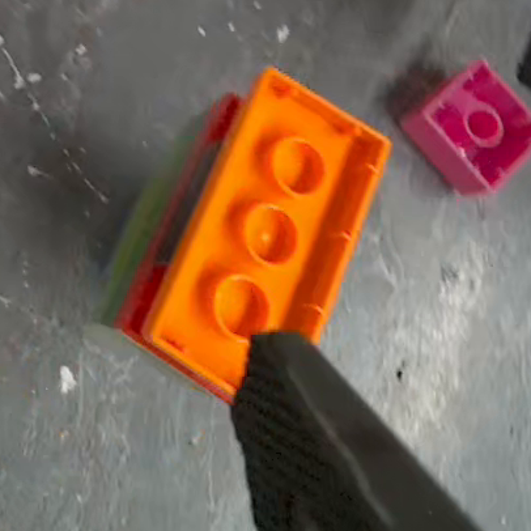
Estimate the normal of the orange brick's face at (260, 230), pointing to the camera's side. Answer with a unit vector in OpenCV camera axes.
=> (0.33, -0.04, -0.94)
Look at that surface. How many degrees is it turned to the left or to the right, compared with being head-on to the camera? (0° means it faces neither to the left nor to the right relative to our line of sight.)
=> 19 degrees right
